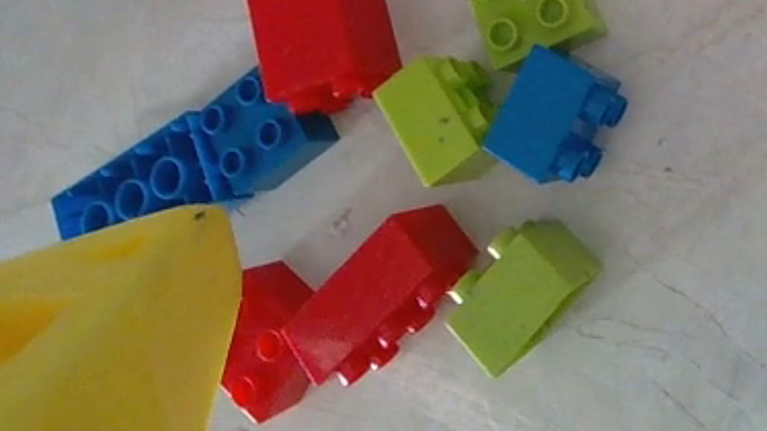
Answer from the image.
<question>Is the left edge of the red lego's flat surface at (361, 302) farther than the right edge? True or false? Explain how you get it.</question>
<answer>Normal (right, down, forward): x=-0.48, y=0.10, z=-0.87
Result: True</answer>
